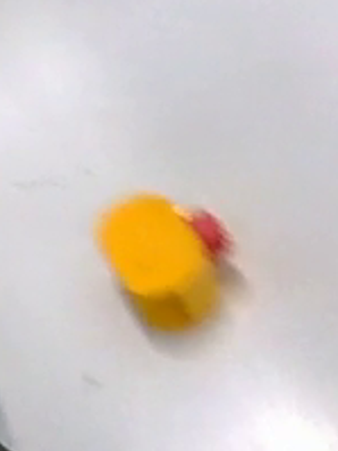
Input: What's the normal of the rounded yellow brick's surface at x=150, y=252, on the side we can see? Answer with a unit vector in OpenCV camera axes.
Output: [-0.30, -0.59, -0.74]
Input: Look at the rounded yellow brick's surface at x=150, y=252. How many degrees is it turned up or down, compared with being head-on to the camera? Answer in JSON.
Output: {"direction": "up", "degrees": 37}
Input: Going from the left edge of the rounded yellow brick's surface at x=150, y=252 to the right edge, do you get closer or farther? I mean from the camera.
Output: closer
